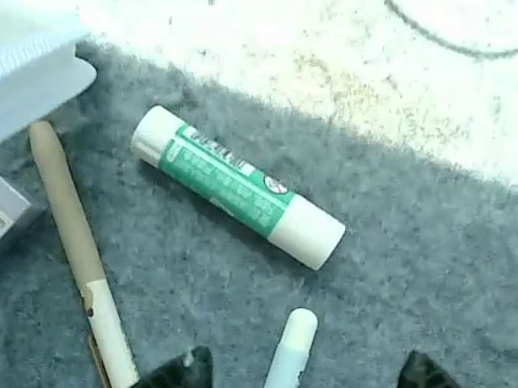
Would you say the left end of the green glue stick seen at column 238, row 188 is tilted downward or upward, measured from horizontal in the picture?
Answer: up
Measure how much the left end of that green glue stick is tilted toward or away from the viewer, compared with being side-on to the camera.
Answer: away by 6°
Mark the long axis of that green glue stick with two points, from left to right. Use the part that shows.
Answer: column 140, row 122 and column 332, row 251
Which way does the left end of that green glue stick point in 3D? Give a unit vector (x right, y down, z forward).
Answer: x=-0.83, y=-0.55, z=0.06
